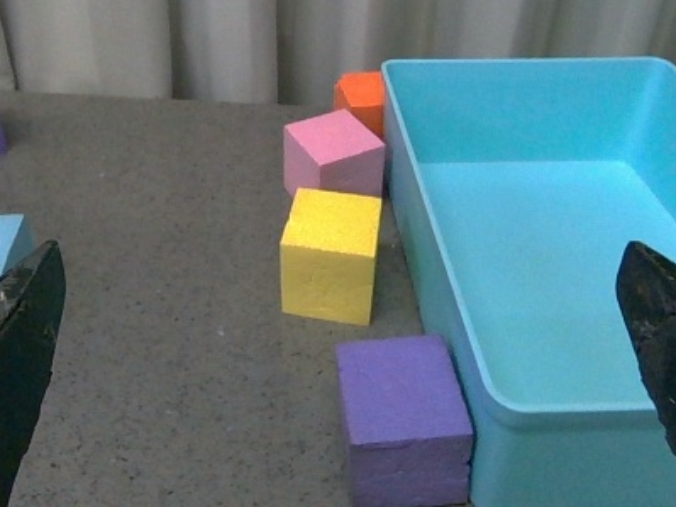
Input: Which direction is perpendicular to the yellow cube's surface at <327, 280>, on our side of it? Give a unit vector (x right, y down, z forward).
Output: (-0.15, 0.68, -0.71)
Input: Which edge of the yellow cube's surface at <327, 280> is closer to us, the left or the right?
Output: the right edge
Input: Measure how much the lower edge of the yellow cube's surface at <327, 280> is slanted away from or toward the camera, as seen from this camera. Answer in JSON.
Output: {"direction": "away", "degrees": 46}
